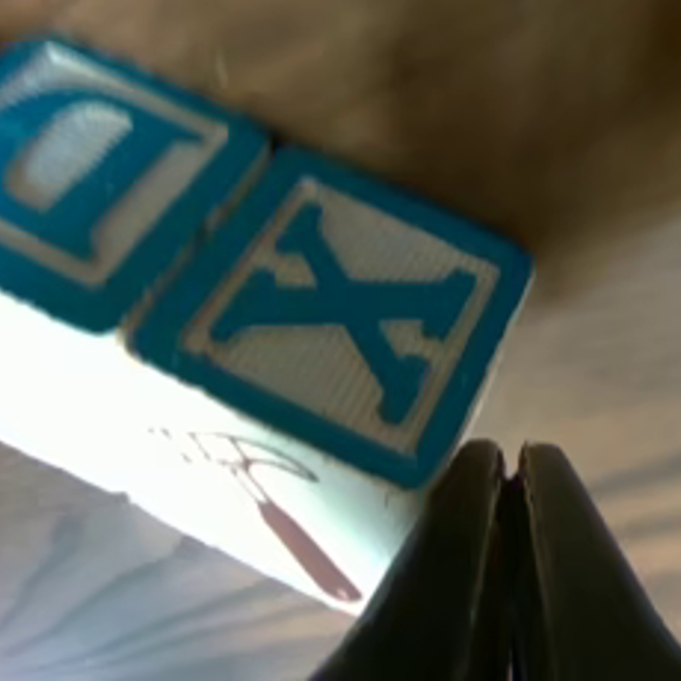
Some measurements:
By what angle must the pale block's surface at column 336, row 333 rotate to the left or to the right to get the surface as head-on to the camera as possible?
turn it left by 7°
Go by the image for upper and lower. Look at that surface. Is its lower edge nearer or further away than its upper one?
nearer
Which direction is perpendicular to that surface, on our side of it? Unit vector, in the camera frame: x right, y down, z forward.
(0.10, -0.50, -0.86)
